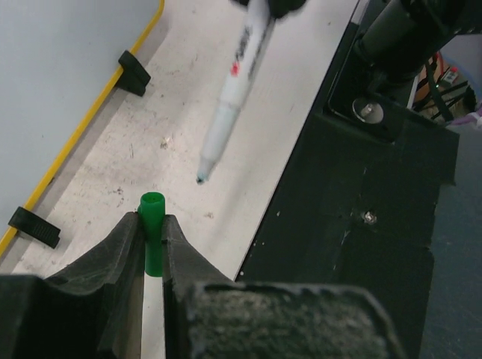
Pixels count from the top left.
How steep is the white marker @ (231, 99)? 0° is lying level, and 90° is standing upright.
49°
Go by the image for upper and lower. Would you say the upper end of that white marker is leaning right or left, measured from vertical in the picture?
right
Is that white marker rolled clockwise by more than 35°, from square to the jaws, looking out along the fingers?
no
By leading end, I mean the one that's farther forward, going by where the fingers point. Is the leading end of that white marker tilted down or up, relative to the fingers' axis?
up
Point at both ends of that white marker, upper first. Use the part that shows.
(268, 0) and (200, 184)
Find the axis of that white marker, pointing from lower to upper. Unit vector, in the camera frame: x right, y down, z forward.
(0.36, -0.87, -0.33)
